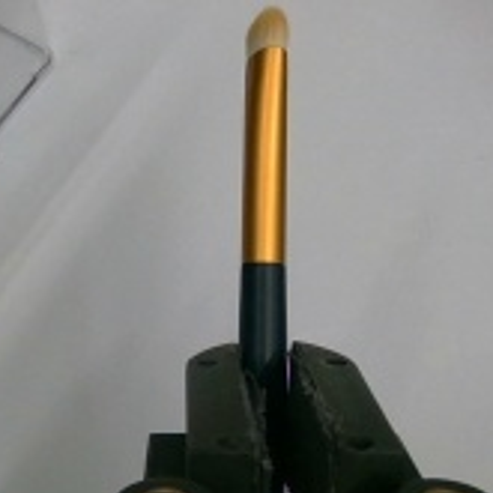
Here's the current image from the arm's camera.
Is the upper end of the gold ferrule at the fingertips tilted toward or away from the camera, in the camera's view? Away from the camera.
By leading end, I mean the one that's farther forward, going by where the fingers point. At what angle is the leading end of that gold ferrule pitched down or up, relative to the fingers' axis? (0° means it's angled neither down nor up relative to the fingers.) Up by 70 degrees.
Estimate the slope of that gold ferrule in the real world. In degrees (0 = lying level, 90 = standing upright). 14 degrees.
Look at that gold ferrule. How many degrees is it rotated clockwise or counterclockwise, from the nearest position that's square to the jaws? Clockwise by 2 degrees.
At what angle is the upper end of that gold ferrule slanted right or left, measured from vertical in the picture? Right by 1 degree.
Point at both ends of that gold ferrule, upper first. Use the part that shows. (267, 49) and (263, 261)
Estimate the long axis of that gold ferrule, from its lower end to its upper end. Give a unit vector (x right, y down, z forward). x=0.02, y=-0.98, z=0.22
